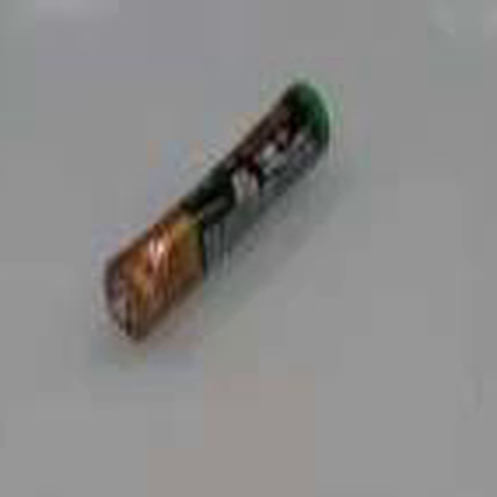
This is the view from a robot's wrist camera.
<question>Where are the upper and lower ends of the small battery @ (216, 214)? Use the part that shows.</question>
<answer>(323, 103) and (114, 318)</answer>
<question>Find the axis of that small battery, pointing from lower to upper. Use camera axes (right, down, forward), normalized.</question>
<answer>[0.68, -0.50, 0.54]</answer>
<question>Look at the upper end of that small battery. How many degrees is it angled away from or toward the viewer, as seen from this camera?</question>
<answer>32° away from the viewer</answer>
